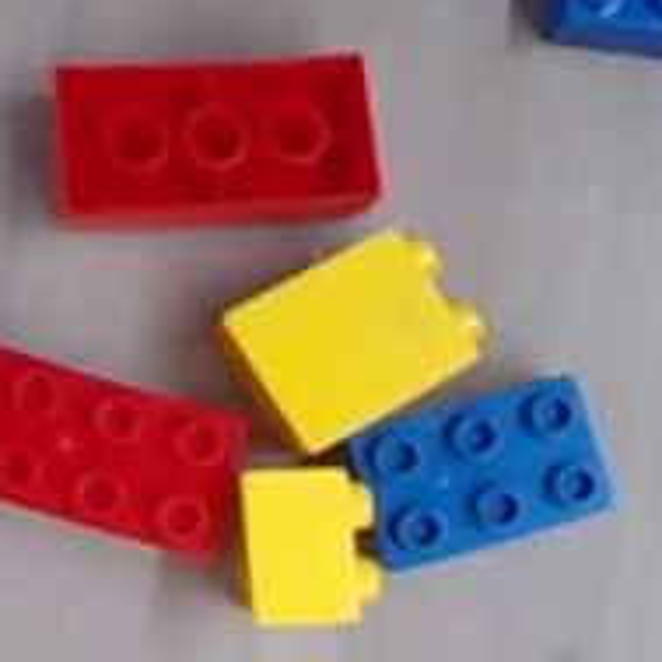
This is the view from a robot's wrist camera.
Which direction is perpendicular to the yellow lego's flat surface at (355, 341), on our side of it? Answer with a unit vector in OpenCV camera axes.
[0.13, -0.06, -0.99]
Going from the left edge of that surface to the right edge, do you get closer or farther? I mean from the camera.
farther
